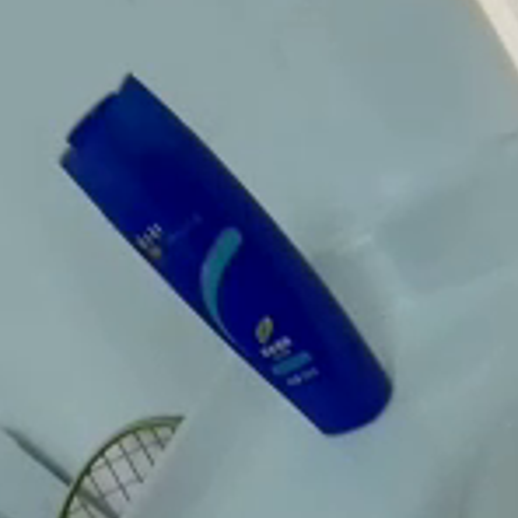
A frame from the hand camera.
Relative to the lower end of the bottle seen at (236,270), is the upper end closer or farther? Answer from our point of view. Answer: closer
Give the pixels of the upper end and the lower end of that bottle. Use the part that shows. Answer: (87,111) and (370,422)
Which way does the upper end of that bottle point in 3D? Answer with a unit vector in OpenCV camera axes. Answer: x=-0.65, y=-0.74, z=-0.19
